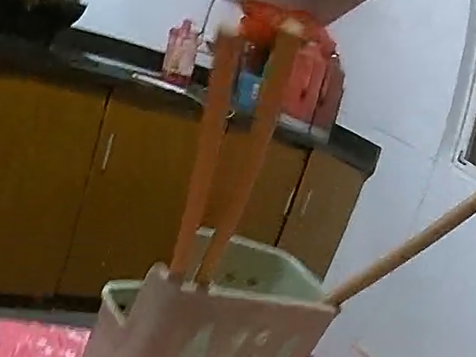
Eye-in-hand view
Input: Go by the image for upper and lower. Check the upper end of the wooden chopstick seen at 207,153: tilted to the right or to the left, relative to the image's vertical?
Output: Right
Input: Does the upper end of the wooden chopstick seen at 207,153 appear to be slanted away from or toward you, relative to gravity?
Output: Toward
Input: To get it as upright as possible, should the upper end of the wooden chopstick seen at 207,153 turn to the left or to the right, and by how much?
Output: Turn it 5 degrees right
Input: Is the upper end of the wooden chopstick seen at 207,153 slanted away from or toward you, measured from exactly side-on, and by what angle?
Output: 42 degrees toward
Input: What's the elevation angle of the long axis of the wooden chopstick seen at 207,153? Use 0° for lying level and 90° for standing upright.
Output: 59 degrees
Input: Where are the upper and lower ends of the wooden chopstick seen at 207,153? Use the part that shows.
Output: 230,28 and 175,278
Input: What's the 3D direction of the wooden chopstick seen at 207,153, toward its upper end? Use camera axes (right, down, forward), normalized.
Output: [0.26, -0.72, -0.65]
